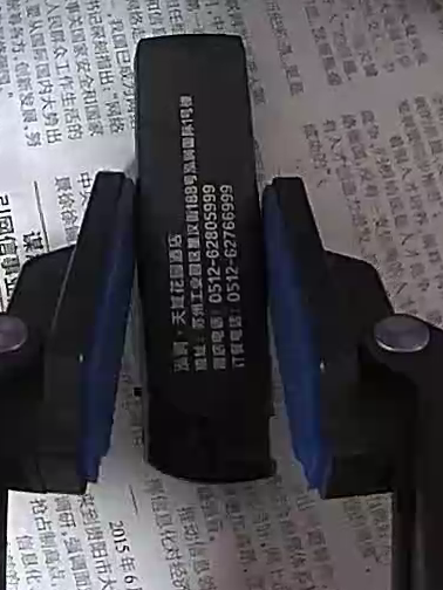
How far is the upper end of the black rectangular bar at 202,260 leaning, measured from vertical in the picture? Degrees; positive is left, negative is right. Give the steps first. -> Ends: upper 194,34; lower 210,484
Result: 2
